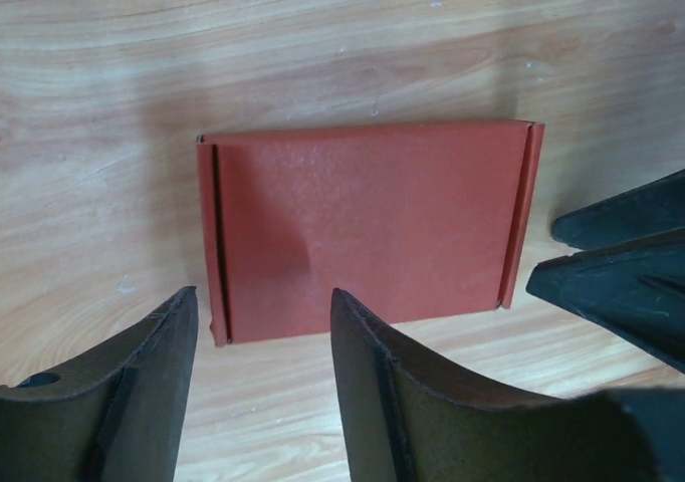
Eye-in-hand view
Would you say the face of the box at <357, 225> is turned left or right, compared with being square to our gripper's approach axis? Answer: right
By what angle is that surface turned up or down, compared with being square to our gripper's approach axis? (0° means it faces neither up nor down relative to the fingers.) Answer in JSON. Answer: {"direction": "up", "degrees": 30}
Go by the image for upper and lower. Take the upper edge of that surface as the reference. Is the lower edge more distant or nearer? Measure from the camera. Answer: more distant
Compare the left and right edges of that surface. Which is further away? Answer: right
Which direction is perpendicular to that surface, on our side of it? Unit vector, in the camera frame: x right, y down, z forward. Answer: [0.32, 0.35, -0.88]
